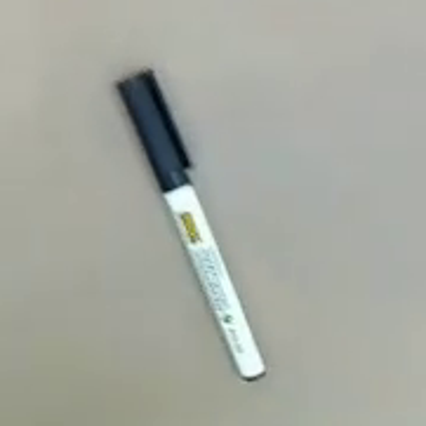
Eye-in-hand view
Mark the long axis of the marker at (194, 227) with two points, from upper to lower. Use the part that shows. (131, 76) and (254, 380)
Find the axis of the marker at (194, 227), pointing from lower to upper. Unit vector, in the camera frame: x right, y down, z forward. [-0.36, -0.91, -0.19]
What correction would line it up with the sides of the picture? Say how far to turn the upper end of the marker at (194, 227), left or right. turn it 22 deg right
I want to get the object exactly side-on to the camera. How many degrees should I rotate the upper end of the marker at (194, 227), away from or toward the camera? turn it 12 deg away from the camera
